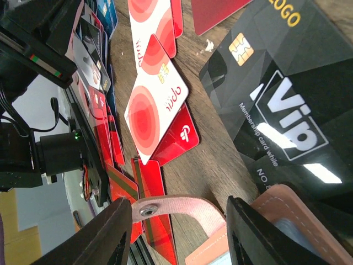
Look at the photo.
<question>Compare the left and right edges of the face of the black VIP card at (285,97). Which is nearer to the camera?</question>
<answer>right</answer>
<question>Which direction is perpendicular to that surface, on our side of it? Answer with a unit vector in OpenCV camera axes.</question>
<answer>[-0.82, 0.15, -0.55]</answer>
